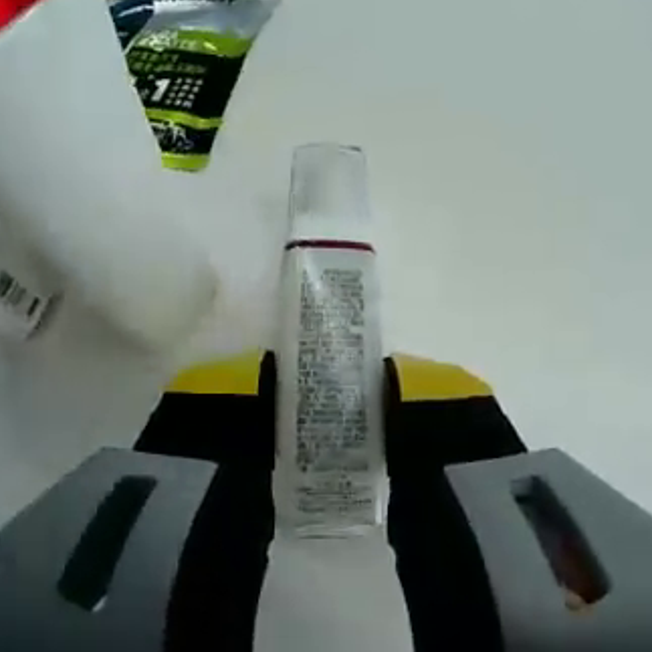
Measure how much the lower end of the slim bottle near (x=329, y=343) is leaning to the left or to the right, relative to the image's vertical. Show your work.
Ends: lower (x=331, y=538); upper (x=327, y=144)
Result: 1° right
